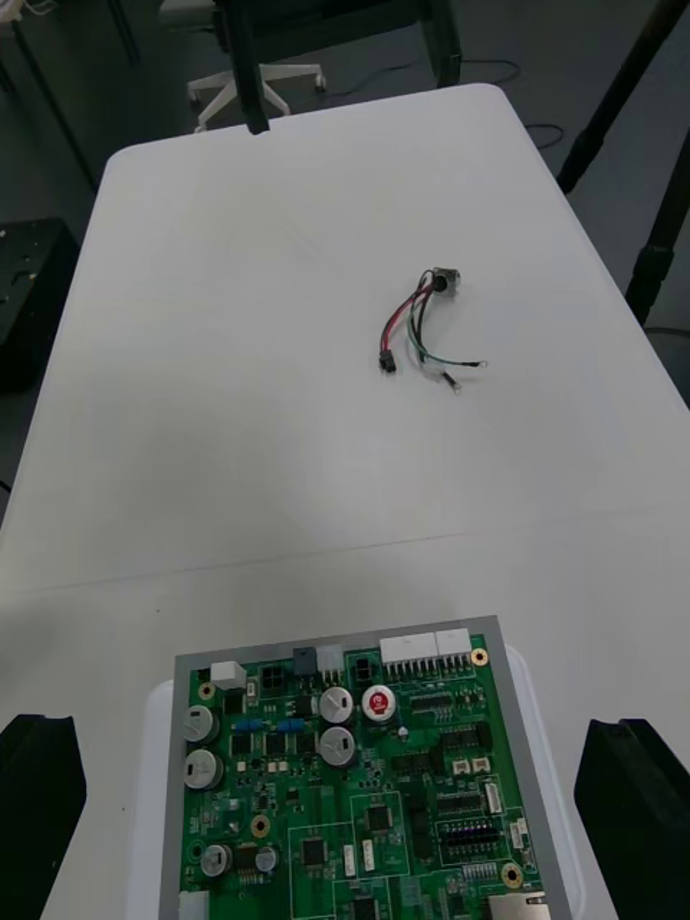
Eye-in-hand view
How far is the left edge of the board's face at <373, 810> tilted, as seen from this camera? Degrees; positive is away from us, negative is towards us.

4

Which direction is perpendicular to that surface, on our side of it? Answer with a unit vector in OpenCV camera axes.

(-0.11, -0.52, -0.85)

